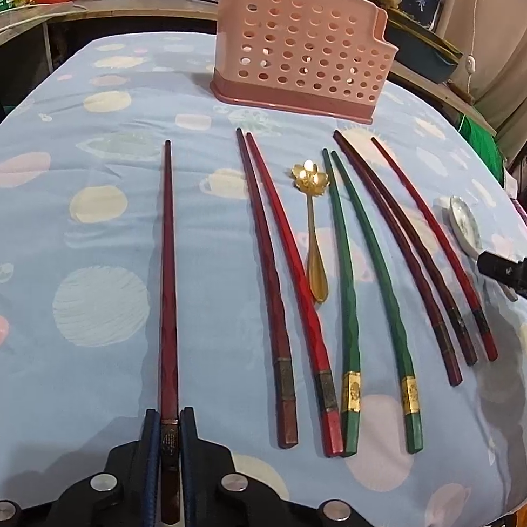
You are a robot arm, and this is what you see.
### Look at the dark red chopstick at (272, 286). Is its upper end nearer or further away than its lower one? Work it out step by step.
Ends: upper (238, 128); lower (288, 448)
Axis, lower to upper (right, down, forward): x=-0.12, y=-0.79, z=0.61
Result: further away

